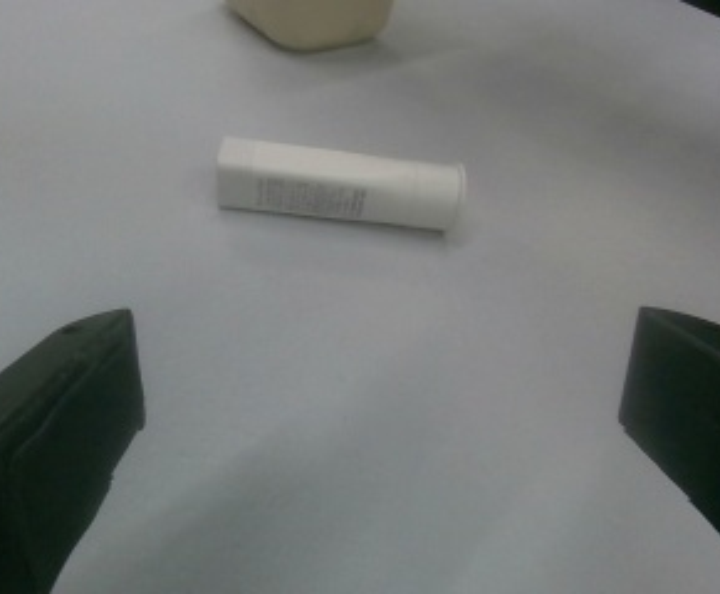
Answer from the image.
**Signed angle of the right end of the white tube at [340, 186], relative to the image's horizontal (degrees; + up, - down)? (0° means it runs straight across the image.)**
-6

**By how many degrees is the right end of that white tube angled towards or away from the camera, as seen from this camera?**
Away from the camera by 5°

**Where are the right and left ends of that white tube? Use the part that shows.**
[463, 198] and [217, 174]

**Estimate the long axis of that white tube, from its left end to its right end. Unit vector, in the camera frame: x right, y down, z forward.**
x=0.99, y=0.08, z=0.13

